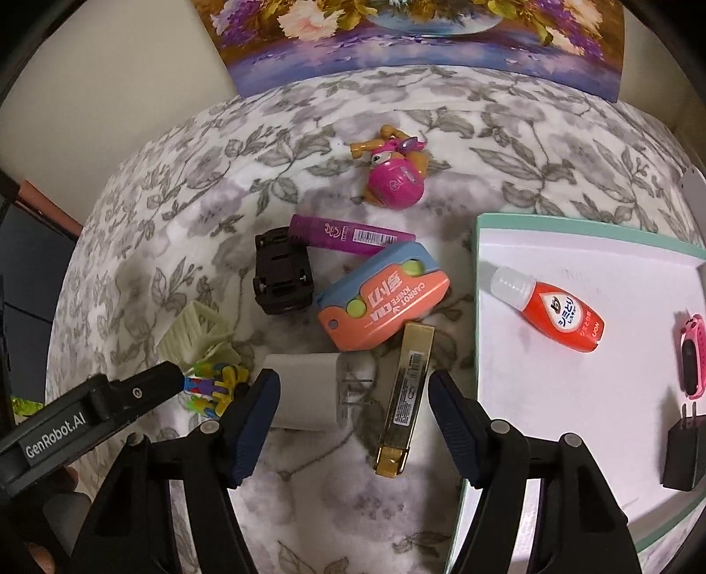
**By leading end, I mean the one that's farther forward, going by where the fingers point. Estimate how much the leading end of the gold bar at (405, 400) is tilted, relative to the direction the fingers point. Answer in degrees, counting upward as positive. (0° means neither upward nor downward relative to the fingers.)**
61

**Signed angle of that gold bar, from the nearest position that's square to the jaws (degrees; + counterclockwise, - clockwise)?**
-14

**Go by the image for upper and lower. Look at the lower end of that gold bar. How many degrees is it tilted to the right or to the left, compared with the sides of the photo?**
To the left by 12 degrees

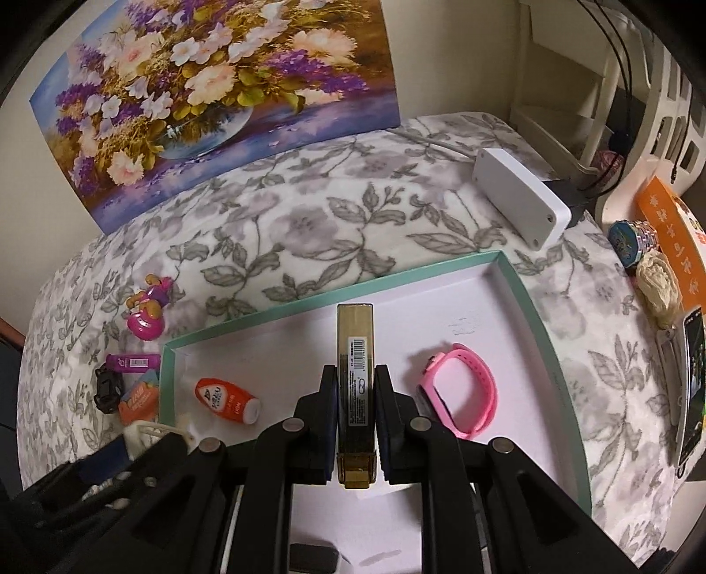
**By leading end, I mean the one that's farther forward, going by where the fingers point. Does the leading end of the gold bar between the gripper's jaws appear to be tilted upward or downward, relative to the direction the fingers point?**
Upward

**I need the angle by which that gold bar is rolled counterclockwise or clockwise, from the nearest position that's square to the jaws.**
Counterclockwise by 1 degree

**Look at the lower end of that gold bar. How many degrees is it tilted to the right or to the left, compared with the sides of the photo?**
To the right by 1 degree

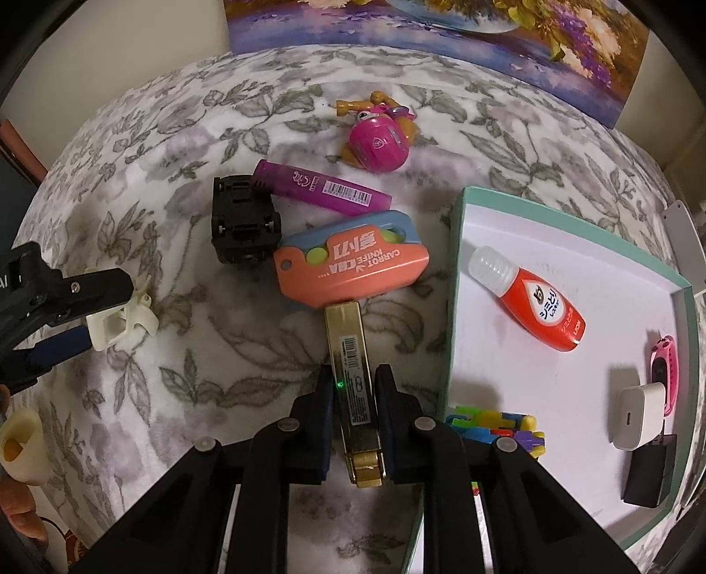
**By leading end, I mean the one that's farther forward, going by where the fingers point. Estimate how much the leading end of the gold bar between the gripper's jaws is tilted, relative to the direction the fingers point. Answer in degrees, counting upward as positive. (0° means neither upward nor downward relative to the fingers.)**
59

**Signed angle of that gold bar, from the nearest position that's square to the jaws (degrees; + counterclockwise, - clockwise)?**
10

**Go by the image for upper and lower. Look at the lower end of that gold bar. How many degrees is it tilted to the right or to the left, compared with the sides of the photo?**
To the right by 9 degrees

